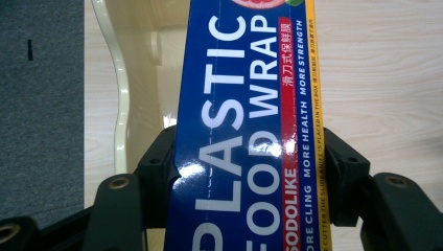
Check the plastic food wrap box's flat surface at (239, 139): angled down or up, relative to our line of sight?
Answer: Up
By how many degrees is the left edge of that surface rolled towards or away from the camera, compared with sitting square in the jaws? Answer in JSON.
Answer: {"direction": "none", "degrees": 0}
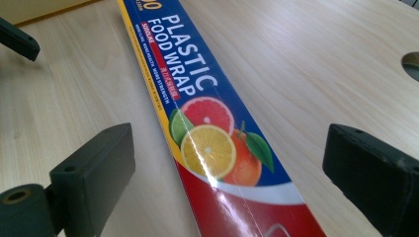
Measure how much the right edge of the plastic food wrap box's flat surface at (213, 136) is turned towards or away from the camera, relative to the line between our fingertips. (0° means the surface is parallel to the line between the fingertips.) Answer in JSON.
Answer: {"direction": "towards", "degrees": 3}
